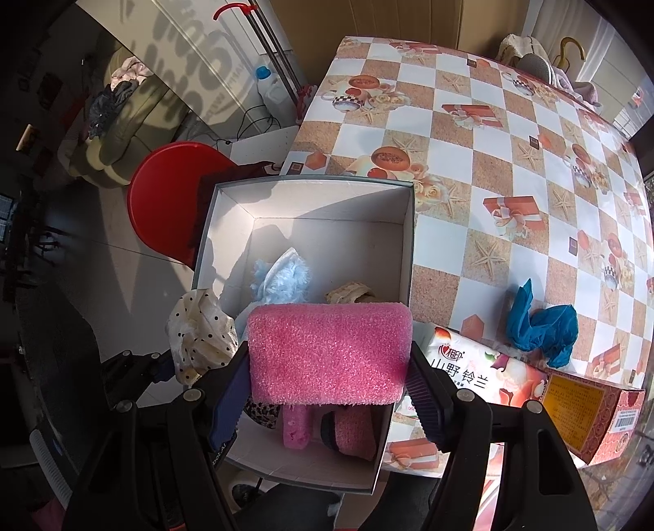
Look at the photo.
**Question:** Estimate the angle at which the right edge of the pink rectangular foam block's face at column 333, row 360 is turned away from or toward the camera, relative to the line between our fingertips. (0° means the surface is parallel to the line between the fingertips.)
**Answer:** toward the camera by 1°

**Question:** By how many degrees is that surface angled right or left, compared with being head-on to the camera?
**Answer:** 0°

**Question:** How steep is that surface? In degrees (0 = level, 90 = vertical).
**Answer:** 13°

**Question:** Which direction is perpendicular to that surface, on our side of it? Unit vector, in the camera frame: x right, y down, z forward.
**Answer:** (-0.02, -0.04, -1.00)

